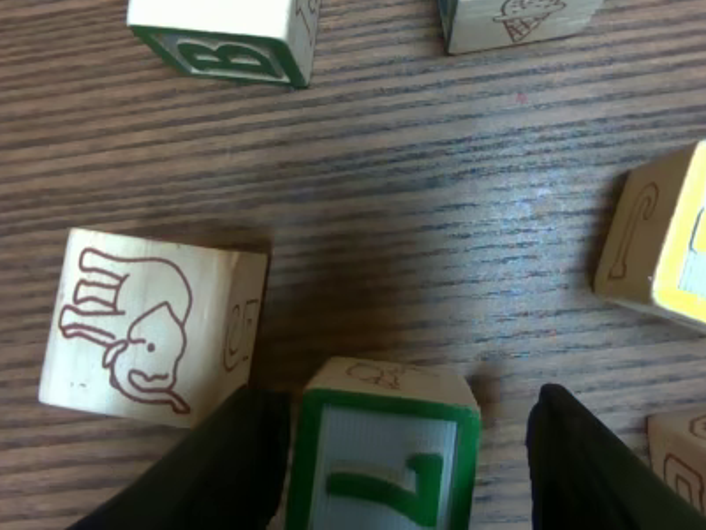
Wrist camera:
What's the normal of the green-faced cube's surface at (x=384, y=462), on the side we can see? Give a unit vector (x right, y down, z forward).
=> x=-0.14, y=0.02, z=-0.99
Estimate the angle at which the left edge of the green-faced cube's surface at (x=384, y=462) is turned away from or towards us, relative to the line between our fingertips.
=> 5° away
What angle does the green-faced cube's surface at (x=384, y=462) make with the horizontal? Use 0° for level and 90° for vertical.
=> 3°
